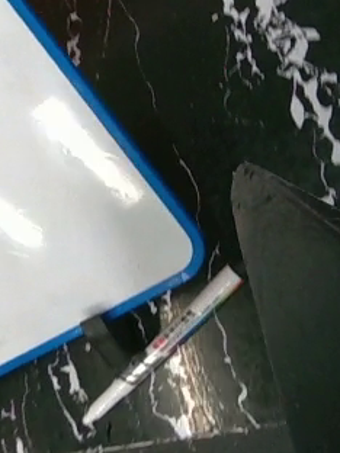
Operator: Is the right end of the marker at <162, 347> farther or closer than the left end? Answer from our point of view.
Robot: closer
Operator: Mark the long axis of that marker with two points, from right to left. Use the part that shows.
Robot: <236, 274> and <84, 423>
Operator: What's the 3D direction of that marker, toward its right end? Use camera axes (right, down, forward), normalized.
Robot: (0.66, -0.70, -0.27)
